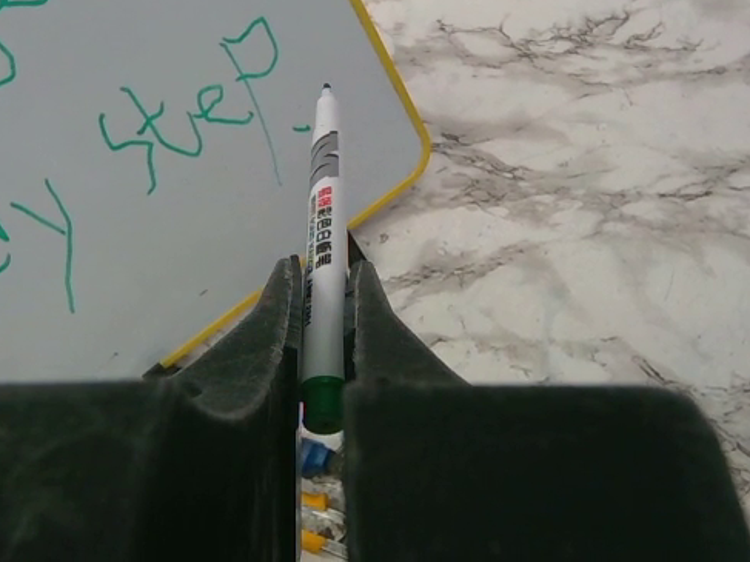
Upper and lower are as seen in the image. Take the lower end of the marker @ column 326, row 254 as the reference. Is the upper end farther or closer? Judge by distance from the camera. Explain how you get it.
Ends: upper column 327, row 83; lower column 325, row 433
Axis, lower to upper (right, down, forward): x=-0.06, y=-0.66, z=0.75
Result: farther

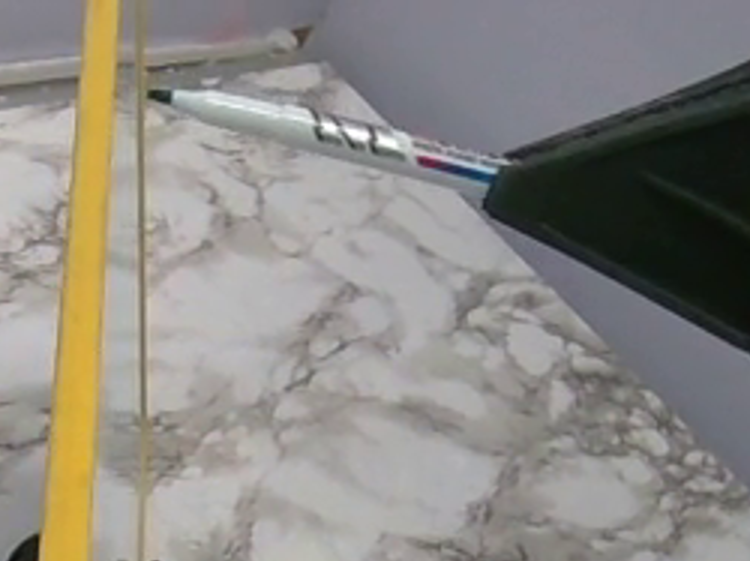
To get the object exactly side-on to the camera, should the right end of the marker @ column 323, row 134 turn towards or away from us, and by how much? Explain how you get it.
Ends: right column 500, row 179; left column 149, row 90
Axis, left to right (right, down, forward): x=0.96, y=0.26, z=0.13
Result: turn it 4 degrees towards us

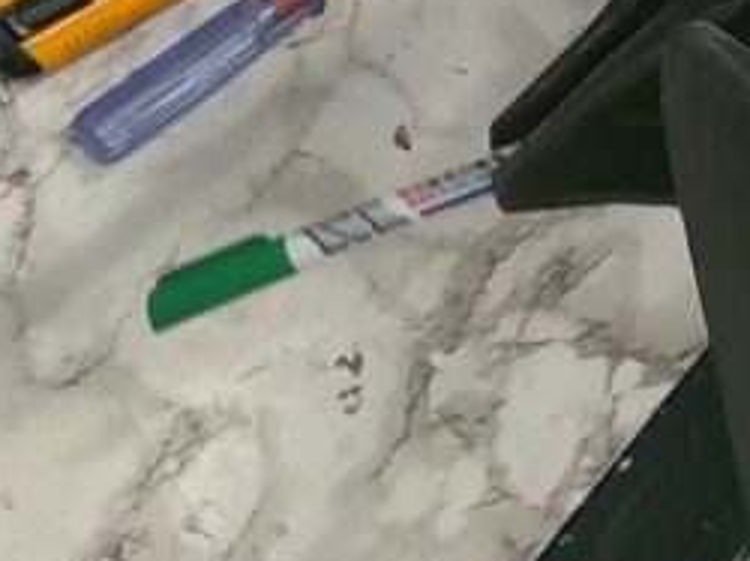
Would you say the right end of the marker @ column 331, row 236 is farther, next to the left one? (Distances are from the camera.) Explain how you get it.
Ends: right column 511, row 166; left column 144, row 308
Axis, left to right (right, down, forward): x=0.92, y=-0.34, z=-0.21
Result: no

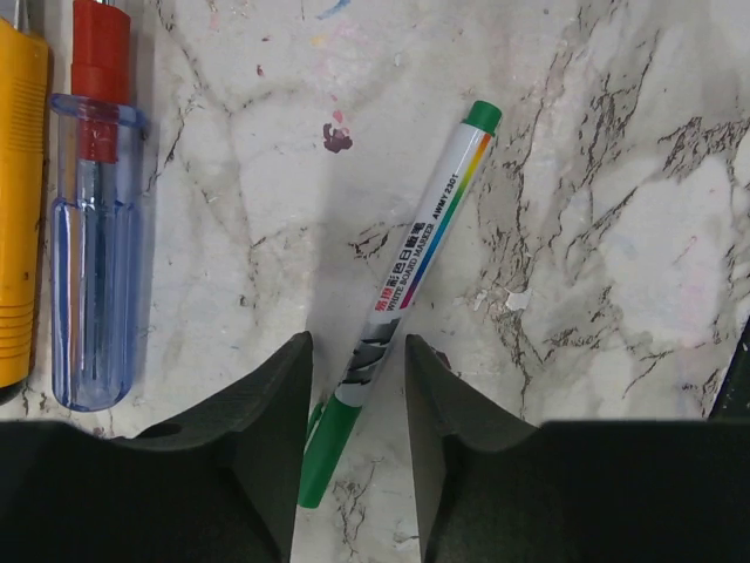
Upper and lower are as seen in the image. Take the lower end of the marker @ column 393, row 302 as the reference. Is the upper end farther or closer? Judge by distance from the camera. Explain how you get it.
Ends: upper column 487, row 102; lower column 298, row 504
Axis, lower to upper (right, down, forward): x=0.41, y=-0.90, z=-0.18
Result: closer

